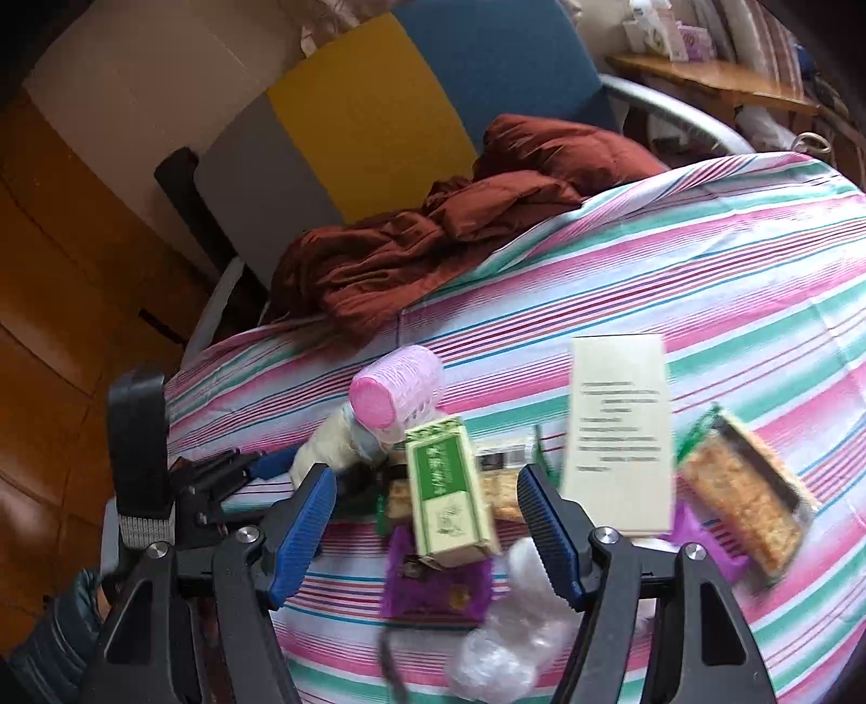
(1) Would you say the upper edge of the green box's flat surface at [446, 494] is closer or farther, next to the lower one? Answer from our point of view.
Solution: farther
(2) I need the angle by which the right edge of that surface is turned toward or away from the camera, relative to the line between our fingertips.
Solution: 22 deg toward the camera
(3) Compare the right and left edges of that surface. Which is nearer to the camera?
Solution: the right edge
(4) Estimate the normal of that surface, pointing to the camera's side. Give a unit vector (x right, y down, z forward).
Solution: (-0.35, -0.69, -0.64)
